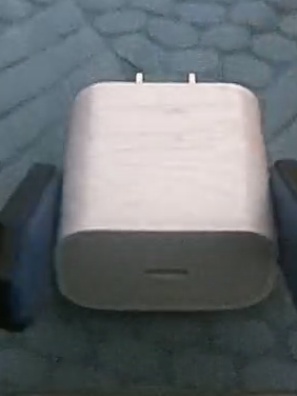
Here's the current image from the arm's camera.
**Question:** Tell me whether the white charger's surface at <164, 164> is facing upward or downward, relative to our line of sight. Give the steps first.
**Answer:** Normal (right, down, forward): [0.00, -0.62, -0.78]
Result: up

